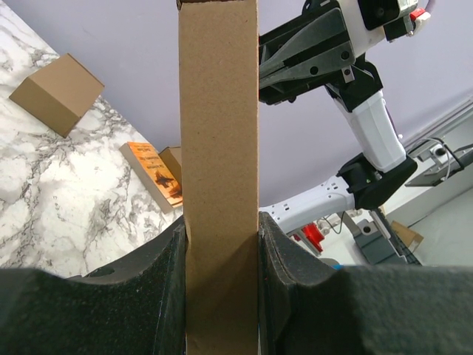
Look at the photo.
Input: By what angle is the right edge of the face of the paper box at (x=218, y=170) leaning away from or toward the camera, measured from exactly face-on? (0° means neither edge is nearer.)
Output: 5° toward
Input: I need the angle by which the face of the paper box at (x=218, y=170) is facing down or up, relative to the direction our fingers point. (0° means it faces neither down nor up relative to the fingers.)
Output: 45° up
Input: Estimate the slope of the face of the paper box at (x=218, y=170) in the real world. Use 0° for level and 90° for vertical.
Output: 78°
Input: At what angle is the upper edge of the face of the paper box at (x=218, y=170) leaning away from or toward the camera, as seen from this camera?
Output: 3° toward
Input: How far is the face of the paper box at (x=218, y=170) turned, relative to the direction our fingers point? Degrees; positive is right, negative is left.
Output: -2
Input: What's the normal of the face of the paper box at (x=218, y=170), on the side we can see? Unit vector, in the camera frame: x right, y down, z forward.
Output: (-0.02, 0.07, -1.00)
